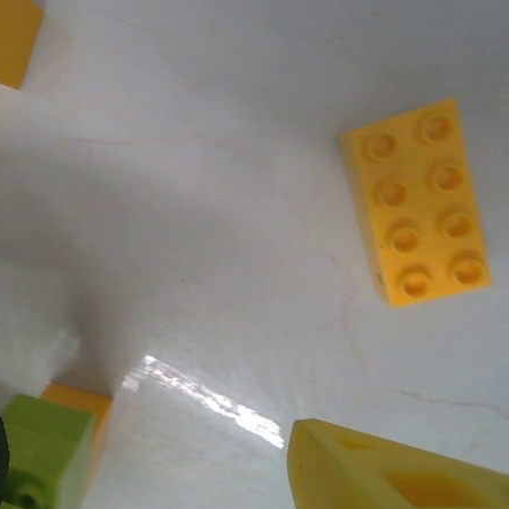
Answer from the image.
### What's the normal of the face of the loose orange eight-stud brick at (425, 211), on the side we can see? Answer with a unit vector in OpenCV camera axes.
x=0.03, y=0.18, z=-0.98

